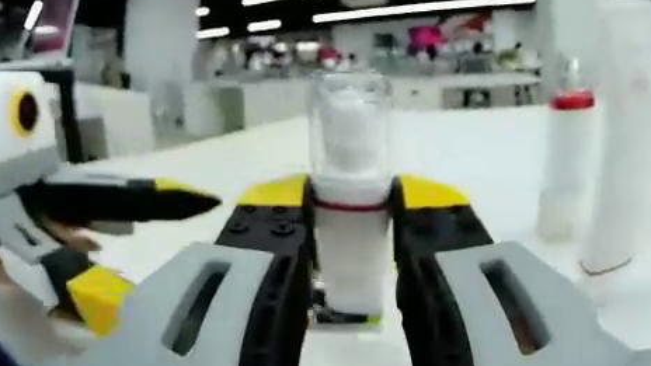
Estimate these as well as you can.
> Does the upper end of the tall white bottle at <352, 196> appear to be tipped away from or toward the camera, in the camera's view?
toward
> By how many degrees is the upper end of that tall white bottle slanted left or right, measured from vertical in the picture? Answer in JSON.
{"direction": "none", "degrees": 0}
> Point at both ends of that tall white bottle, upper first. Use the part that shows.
<352, 72> and <352, 318>
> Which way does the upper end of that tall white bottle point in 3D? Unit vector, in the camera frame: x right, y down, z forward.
(-0.03, -0.84, -0.54)
